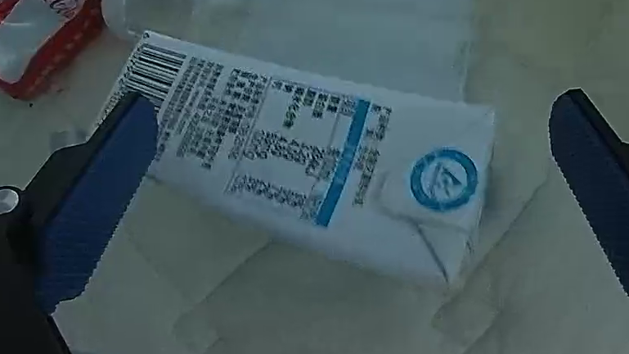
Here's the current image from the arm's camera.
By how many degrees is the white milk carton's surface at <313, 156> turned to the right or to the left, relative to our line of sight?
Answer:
18 deg to the left
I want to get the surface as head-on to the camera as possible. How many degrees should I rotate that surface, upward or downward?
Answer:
turn it 13 deg downward
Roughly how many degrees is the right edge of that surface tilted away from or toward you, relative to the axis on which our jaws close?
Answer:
14 deg toward me
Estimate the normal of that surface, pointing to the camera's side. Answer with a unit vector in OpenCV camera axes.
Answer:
x=-0.30, y=-0.17, z=-0.94
